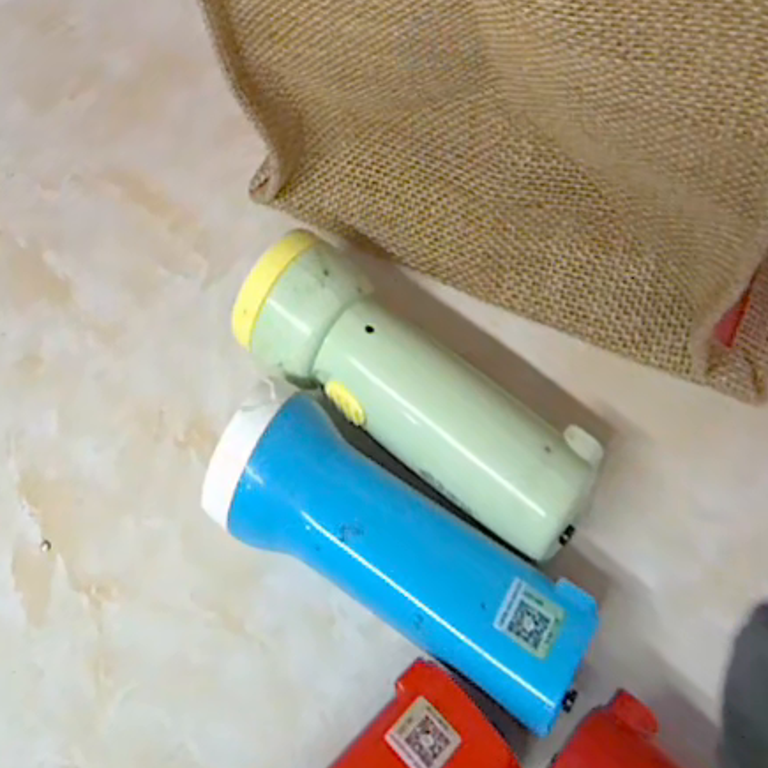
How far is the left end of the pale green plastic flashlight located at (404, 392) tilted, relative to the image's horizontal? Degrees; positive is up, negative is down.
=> 39
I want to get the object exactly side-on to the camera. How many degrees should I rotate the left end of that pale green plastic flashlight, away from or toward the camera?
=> turn it toward the camera by 12 degrees
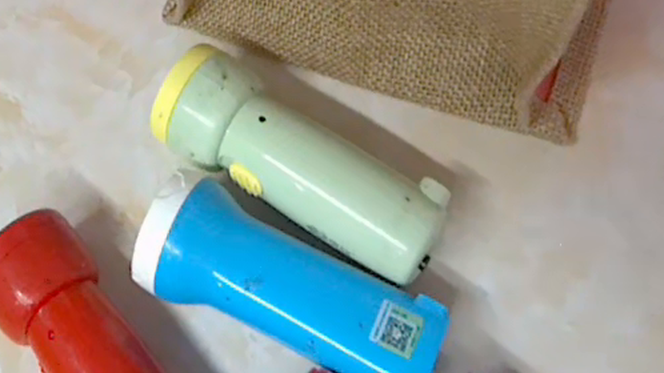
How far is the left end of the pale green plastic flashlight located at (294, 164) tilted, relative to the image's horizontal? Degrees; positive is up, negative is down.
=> 34
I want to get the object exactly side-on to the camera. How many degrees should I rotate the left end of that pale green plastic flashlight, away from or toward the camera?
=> turn it toward the camera by 13 degrees
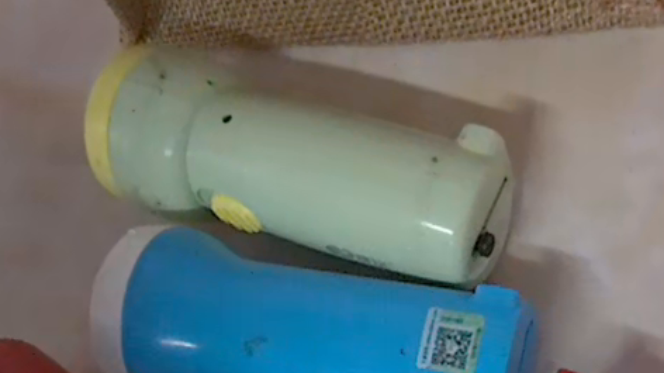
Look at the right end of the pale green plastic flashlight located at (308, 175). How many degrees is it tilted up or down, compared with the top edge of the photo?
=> down by 18 degrees
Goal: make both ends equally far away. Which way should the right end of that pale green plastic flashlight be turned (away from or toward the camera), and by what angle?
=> turn it away from the camera by 32 degrees
